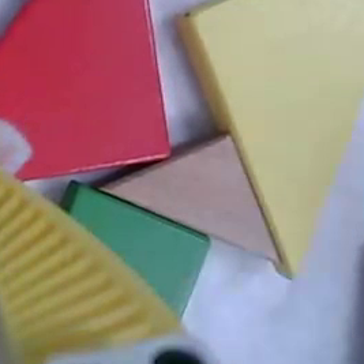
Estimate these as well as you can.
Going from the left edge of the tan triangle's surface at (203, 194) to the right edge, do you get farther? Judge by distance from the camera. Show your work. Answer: Normal (right, down, forward): (0.39, 0.21, -0.90)
Result: yes
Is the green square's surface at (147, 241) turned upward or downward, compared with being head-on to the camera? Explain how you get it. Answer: Normal (right, down, forward): (0.36, 0.17, -0.92)
Result: down
